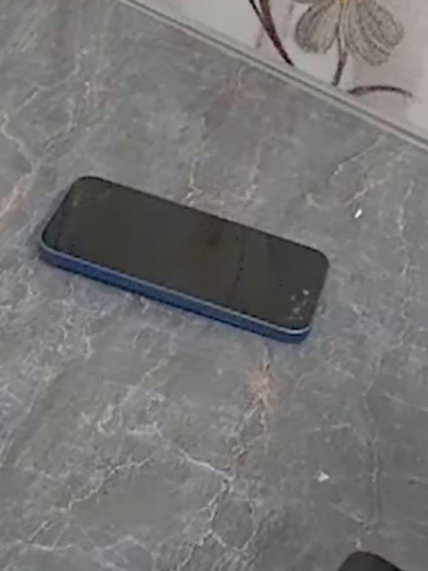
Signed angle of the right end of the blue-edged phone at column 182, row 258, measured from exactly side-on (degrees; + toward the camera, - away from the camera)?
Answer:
9
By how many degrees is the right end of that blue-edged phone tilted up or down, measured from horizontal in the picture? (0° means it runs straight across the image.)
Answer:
down by 19 deg
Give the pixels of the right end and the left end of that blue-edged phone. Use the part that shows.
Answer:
column 319, row 306 and column 47, row 210
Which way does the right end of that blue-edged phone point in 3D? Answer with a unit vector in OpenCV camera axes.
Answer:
x=0.94, y=0.32, z=-0.12
